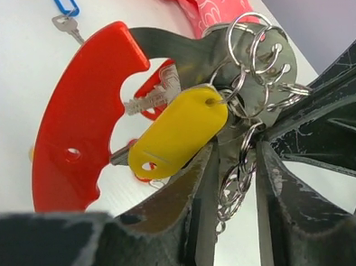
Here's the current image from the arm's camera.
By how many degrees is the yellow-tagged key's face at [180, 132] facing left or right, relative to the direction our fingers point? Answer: right by 4°
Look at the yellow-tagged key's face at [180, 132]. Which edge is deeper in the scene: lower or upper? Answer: lower
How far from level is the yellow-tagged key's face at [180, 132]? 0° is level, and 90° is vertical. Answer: 72°
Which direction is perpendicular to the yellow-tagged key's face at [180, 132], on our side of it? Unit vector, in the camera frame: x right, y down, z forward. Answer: [-0.07, 0.58, -0.81]
